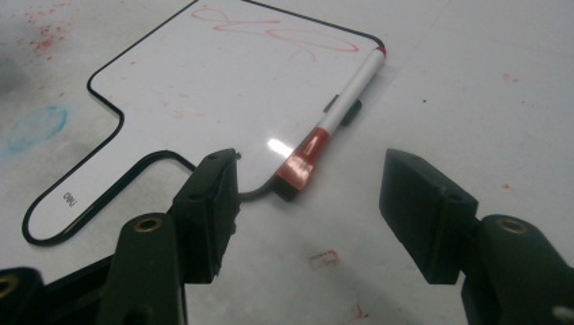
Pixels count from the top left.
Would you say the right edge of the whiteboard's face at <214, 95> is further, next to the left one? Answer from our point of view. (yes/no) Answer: no
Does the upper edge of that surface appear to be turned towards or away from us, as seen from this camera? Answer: away
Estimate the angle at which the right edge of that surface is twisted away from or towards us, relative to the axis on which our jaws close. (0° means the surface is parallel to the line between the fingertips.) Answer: 10 deg towards
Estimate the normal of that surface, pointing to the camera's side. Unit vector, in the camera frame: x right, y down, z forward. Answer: (-0.16, -0.53, -0.83)
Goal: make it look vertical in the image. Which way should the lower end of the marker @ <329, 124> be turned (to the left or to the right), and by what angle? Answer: turn it 36 deg right
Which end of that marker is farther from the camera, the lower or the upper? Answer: upper
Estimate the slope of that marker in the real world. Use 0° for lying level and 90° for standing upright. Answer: 3 deg
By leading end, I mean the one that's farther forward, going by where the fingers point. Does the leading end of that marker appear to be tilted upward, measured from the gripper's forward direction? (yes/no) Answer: yes
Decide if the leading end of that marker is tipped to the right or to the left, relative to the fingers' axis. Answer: right
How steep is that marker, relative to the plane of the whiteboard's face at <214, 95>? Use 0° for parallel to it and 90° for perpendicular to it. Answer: 3 deg
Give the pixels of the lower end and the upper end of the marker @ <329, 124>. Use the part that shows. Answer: <278, 193> and <385, 47>
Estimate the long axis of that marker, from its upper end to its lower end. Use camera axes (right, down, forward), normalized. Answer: (-0.55, 0.72, -0.42)
